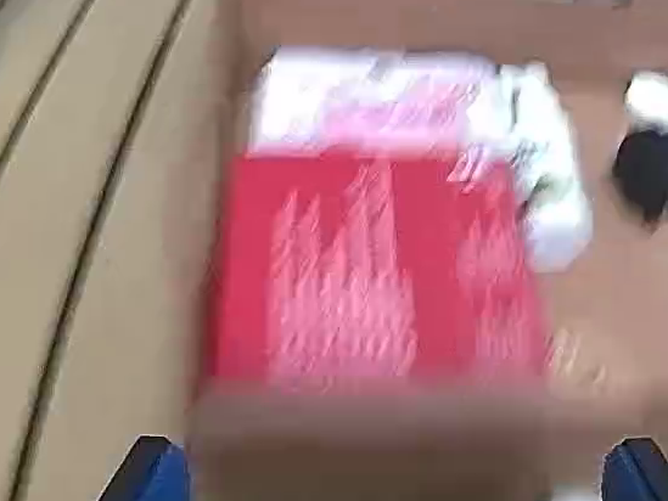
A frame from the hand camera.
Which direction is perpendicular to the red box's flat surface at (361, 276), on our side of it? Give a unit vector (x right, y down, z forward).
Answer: (0.04, -0.61, -0.79)
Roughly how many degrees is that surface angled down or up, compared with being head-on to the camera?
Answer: 36° up
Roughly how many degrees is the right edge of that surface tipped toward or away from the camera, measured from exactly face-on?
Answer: 5° away
